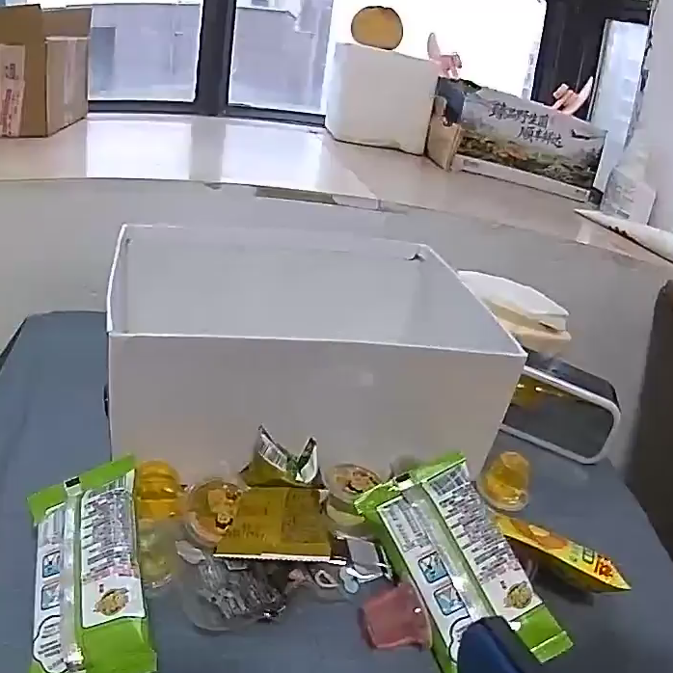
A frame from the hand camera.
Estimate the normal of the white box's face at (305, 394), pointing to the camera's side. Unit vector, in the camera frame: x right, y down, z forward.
x=0.25, y=0.49, z=-0.83
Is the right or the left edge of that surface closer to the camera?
Left.
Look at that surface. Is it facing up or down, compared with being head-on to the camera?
Down.
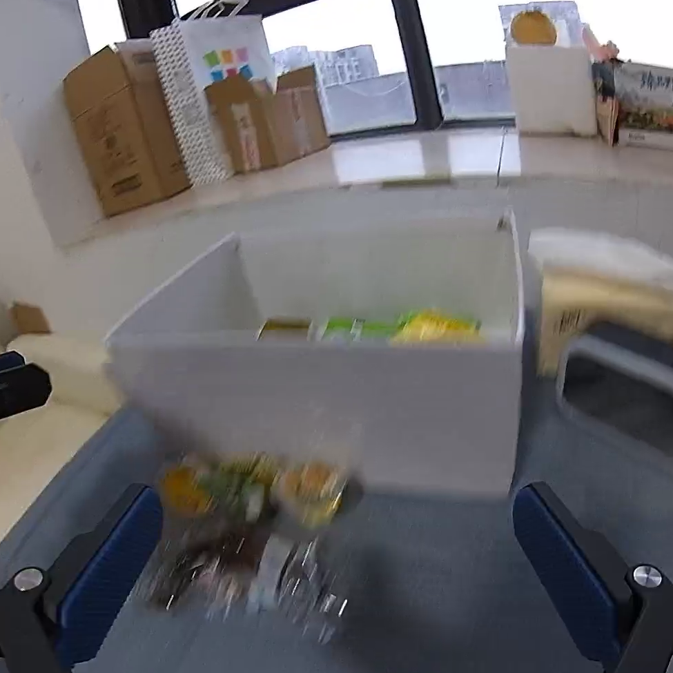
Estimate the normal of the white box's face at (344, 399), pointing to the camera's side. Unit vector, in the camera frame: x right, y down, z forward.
x=-0.31, y=0.56, z=-0.77
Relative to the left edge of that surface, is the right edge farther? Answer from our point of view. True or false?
False.
